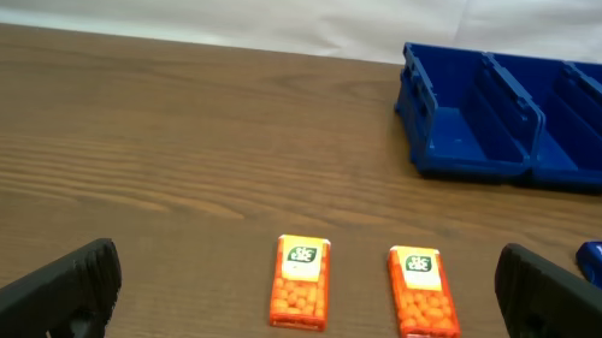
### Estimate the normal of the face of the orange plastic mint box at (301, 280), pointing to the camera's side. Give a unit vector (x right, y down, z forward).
[0.10, -0.71, -0.69]

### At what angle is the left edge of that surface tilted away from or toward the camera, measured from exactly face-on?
7 deg toward

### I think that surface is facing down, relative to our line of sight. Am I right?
Nope

